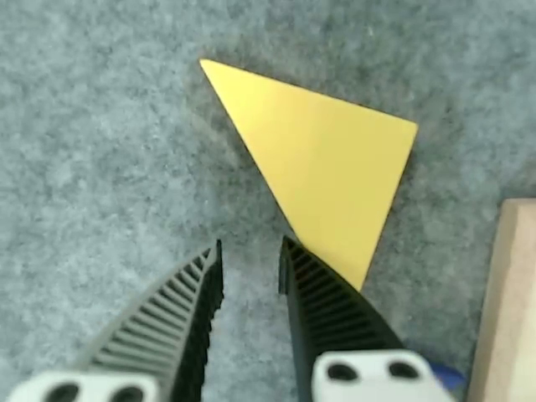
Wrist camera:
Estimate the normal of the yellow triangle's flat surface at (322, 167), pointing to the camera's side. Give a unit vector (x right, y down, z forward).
[-0.01, 0.18, -0.98]
